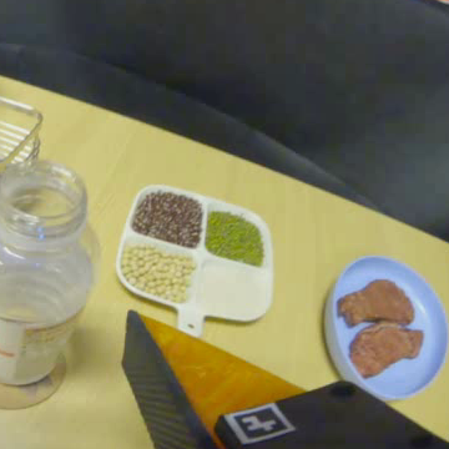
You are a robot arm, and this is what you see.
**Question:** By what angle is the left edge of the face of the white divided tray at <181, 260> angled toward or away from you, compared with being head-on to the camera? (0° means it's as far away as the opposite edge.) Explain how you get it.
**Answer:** Normal (right, down, forward): x=0.37, y=-0.62, z=-0.69
Result: 22° toward

